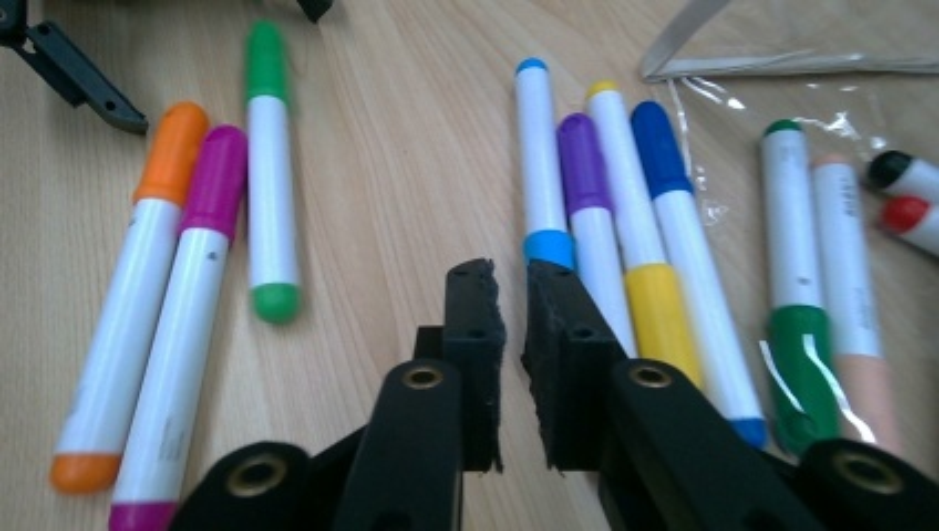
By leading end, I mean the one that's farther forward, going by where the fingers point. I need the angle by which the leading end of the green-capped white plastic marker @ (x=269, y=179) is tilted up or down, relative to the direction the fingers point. up by 46 deg
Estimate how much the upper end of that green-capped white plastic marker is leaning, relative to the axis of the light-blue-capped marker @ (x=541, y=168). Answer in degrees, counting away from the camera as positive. 4
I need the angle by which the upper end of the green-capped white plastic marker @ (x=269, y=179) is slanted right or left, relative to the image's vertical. left by 2 deg
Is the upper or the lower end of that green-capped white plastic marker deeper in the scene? upper
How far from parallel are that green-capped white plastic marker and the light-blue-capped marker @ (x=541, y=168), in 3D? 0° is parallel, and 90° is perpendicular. 12 deg
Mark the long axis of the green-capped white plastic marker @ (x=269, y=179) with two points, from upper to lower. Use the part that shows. (x=263, y=22) and (x=276, y=322)
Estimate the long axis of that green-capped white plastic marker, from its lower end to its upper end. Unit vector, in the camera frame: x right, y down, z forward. [-0.21, -0.88, 0.43]
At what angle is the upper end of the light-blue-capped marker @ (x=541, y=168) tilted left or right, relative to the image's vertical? left by 5 deg
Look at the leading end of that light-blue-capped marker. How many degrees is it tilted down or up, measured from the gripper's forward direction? up by 45 deg
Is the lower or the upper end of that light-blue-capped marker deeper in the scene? upper
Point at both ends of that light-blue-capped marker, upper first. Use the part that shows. (x=531, y=58) and (x=550, y=270)
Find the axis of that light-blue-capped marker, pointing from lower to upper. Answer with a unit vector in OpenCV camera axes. [0.00, -0.89, 0.46]
